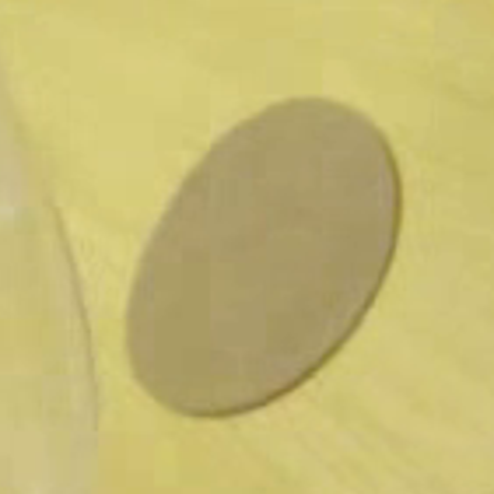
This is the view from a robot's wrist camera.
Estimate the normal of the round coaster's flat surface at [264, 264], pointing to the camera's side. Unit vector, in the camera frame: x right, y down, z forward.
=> x=-0.69, y=-0.45, z=-0.57
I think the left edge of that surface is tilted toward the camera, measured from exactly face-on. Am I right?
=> No.
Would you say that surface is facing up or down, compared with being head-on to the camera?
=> Up.
